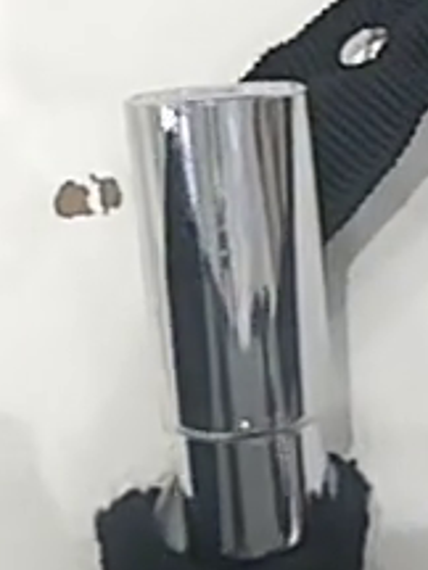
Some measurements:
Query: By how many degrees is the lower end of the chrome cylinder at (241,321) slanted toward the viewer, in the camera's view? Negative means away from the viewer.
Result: -9
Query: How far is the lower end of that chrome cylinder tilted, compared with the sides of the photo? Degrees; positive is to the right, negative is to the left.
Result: 5
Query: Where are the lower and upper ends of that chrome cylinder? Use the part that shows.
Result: (263,557) and (220,86)
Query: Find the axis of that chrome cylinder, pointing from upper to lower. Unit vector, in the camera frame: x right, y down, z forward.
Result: x=0.09, y=0.99, z=0.12
